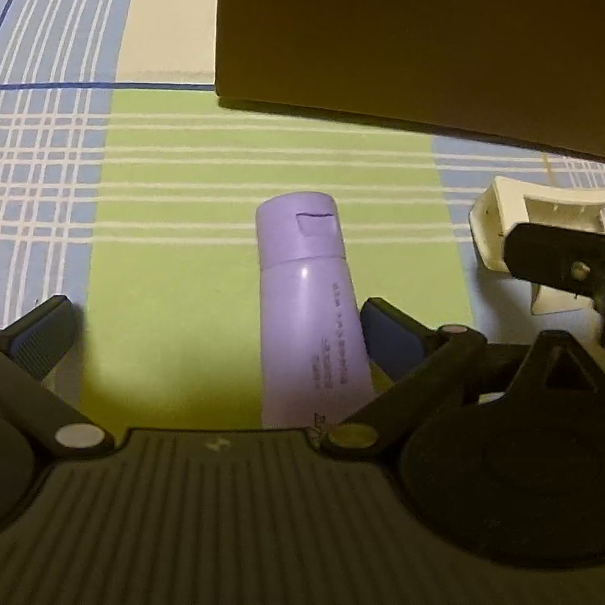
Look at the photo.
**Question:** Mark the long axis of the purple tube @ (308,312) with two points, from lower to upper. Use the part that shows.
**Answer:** (322,430) and (291,193)

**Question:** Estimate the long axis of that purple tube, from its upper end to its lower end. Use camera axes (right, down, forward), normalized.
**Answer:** [0.13, 0.95, -0.29]

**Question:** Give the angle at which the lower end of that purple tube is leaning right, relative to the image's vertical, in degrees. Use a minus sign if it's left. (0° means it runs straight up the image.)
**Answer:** 7

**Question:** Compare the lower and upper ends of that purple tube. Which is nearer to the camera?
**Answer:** the lower end

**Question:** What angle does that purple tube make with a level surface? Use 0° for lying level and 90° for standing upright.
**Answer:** 5°

